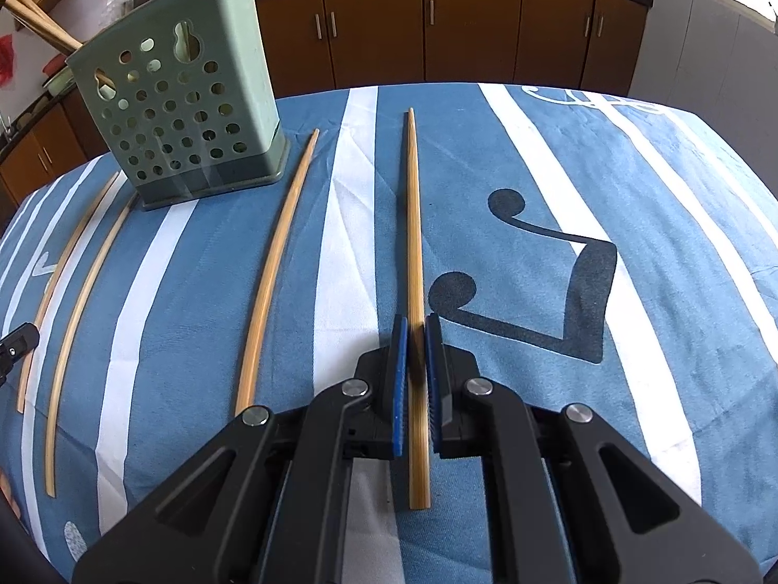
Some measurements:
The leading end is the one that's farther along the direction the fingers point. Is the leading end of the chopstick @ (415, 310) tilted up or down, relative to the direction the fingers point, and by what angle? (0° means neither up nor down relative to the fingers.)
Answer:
up by 35 degrees
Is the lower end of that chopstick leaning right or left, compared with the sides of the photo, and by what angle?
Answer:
right by 1 degree
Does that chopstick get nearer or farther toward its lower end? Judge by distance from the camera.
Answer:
nearer
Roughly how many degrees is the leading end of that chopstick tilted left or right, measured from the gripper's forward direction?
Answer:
left by 2 degrees
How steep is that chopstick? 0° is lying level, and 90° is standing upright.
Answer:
0 degrees
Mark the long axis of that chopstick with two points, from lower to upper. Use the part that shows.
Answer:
(420, 509) and (411, 108)
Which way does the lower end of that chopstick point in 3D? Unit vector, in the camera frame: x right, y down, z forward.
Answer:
x=-0.03, y=0.85, z=-0.53
